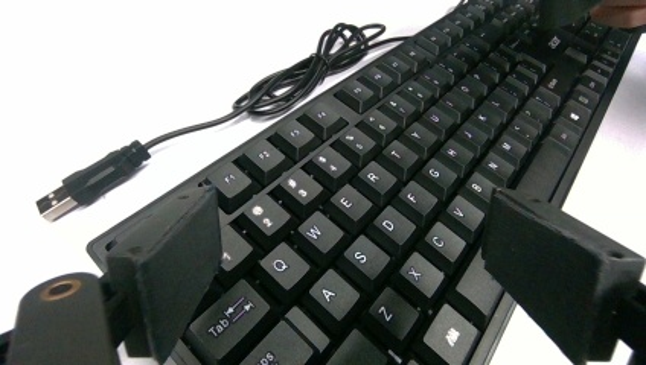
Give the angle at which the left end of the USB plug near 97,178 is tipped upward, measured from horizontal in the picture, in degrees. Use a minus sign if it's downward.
-33
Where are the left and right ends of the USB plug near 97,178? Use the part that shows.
41,215 and 145,147
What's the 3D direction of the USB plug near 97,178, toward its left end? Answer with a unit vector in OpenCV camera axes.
(-0.66, 0.62, -0.42)
